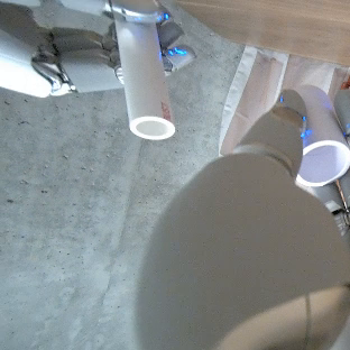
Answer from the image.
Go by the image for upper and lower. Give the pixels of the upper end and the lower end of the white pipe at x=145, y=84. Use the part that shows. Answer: x=133, y=19 and x=155, y=139
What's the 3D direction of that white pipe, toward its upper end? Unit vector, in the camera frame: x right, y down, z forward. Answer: [-0.13, -0.90, 0.42]
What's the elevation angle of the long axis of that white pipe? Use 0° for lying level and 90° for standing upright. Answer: 46 degrees
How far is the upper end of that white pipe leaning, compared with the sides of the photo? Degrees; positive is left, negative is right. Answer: 10
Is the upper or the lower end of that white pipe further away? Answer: Upper
